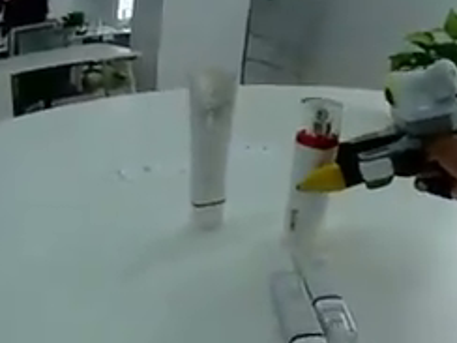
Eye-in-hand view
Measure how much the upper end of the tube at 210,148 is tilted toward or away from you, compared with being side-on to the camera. toward by 15 degrees
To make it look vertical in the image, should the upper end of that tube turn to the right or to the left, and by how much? turn it left by 4 degrees
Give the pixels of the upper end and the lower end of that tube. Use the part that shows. 216,69 and 206,227
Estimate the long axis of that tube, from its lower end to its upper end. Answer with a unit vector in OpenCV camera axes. x=0.07, y=-0.95, z=-0.30
